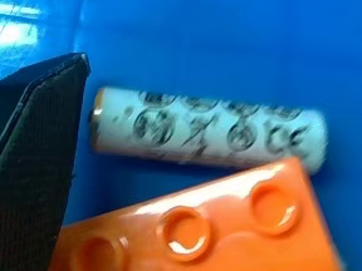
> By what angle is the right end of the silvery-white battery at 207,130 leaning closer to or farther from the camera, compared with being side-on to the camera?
6 deg farther from the camera.
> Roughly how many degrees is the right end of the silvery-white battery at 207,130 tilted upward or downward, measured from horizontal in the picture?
5 deg downward.
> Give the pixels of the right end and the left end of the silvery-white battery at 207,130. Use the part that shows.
327,140 and 91,120
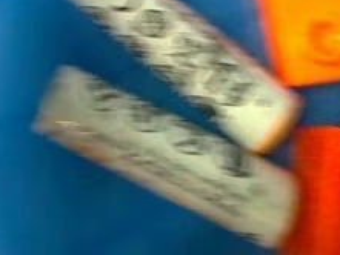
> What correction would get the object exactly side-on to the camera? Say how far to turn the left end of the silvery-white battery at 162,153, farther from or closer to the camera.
Turn it 7 deg farther from the camera.
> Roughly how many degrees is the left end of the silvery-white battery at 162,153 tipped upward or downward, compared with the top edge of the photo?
26 deg upward.
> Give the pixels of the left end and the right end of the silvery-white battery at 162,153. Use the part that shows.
45,95 and 295,218
